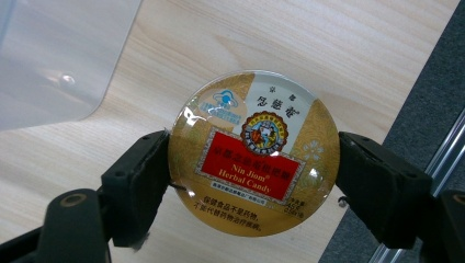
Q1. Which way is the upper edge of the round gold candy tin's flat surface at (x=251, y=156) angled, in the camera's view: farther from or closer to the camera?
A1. closer

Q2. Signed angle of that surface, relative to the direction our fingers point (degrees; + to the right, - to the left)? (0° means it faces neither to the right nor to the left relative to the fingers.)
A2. 0

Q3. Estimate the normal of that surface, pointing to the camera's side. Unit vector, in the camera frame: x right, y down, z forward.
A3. (0.01, 0.15, -0.99)

